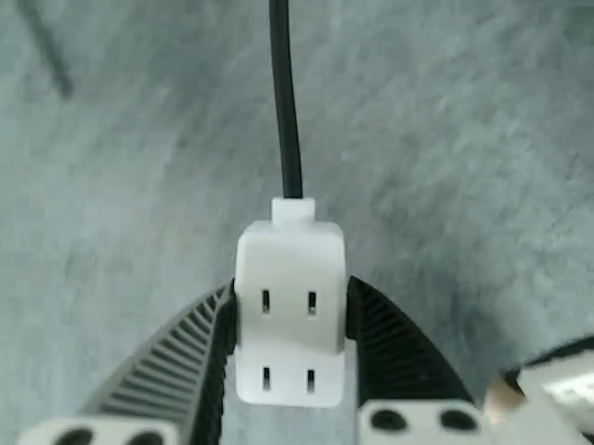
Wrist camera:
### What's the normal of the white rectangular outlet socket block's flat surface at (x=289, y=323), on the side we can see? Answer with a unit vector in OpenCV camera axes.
(-0.06, 0.13, -0.99)

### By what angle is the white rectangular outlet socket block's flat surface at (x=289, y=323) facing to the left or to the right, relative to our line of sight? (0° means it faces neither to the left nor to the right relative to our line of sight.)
left by 5 degrees

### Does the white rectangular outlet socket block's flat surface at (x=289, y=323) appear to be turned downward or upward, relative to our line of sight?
down

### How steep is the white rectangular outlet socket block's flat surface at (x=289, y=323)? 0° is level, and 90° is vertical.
9 degrees

